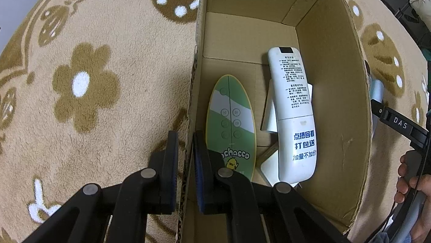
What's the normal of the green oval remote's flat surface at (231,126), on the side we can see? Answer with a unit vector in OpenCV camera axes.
(0.14, -0.15, -0.98)
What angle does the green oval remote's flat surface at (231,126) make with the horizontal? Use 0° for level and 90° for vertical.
5 degrees
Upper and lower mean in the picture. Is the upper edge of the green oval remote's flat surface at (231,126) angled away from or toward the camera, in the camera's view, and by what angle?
away by 7 degrees
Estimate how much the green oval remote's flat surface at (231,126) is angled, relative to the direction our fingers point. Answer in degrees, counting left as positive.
2
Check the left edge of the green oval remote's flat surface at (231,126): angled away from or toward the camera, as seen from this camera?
toward
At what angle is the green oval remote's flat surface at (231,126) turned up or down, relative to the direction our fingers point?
up by 34 degrees
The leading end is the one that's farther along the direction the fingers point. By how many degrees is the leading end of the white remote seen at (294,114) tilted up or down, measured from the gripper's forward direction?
up by 58 degrees
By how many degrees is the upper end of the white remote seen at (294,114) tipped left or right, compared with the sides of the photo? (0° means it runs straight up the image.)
left by 6 degrees
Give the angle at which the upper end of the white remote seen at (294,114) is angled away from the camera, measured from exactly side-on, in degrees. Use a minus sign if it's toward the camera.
7
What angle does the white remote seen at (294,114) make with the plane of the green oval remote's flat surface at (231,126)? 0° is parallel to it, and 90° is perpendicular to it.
2 degrees
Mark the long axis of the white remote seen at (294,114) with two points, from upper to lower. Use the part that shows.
(282,45) and (297,185)
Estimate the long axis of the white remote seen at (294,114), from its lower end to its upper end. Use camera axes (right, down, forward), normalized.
(-0.04, -0.99, 0.12)
